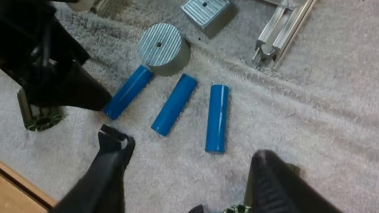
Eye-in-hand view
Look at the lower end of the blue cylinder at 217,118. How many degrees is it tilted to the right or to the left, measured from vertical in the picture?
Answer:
6° left
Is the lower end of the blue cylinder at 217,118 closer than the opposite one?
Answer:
Yes
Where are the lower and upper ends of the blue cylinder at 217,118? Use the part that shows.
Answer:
213,153 and 221,85
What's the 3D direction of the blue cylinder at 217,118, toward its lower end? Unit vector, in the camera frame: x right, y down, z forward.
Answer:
(-0.13, 0.96, -0.26)
